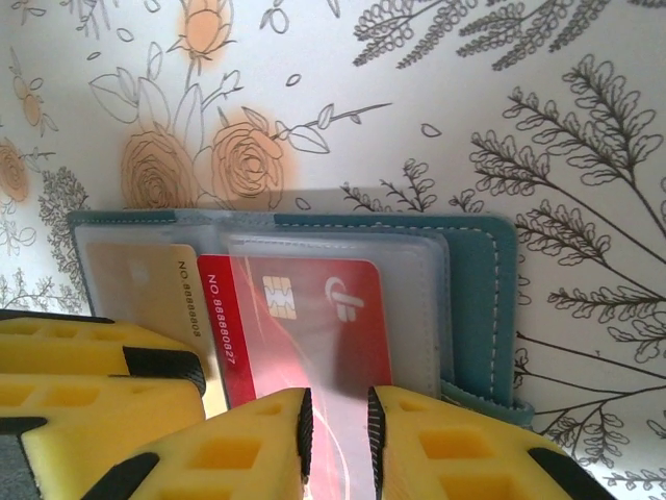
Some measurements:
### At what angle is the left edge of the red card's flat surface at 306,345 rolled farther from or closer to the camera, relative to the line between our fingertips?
farther from the camera by 31°

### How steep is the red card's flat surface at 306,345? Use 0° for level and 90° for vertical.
1°

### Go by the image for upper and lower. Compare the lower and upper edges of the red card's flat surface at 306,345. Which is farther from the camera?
the lower edge

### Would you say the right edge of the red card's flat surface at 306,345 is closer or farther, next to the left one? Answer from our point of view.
closer

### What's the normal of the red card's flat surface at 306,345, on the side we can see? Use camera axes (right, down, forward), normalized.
x=-0.52, y=0.30, z=-0.80

